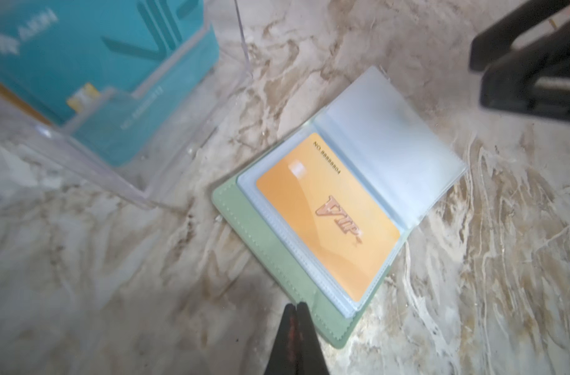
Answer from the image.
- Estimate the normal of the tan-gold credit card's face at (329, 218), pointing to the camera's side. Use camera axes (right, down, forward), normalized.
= x=0.23, y=-0.30, z=-0.92
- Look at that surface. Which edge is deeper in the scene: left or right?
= The right edge.
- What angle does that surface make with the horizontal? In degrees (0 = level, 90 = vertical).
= 3 deg.
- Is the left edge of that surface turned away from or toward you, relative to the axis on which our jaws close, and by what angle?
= 15 deg toward me.
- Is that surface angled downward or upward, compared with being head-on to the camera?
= Upward.
